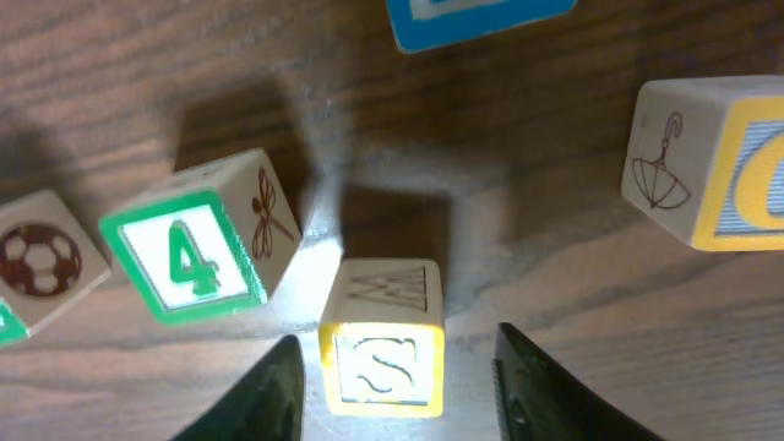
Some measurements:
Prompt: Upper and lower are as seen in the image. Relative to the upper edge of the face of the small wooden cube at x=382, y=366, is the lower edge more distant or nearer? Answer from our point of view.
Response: More distant

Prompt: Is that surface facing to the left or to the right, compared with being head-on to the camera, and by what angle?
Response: Left by 6 degrees

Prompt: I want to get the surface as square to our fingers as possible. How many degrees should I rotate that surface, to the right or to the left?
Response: Turn it right by 4 degrees

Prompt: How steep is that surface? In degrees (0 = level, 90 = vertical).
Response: 5 degrees

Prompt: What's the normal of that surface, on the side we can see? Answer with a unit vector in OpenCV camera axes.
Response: (-0.06, 0.34, -0.94)

